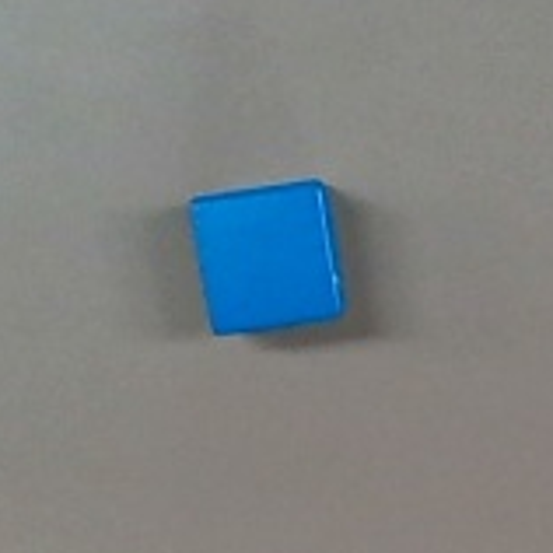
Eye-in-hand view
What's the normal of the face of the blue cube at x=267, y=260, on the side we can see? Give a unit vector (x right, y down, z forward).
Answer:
x=-0.12, y=0.01, z=-0.99
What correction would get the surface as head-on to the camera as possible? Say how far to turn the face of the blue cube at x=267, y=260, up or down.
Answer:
0 degrees.
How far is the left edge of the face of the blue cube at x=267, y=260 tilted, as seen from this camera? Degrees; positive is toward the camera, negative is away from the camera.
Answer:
-7
